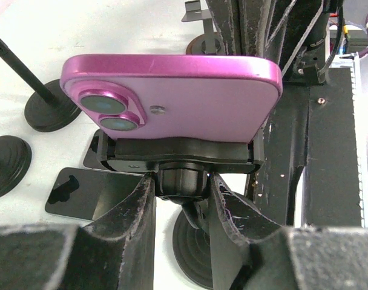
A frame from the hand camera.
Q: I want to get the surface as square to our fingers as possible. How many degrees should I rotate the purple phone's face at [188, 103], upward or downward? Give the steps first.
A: Normal (right, down, forward): [-0.02, 0.92, -0.38]
Fingers: [0.01, -0.77, 0.64]
Result: turn it 17° upward
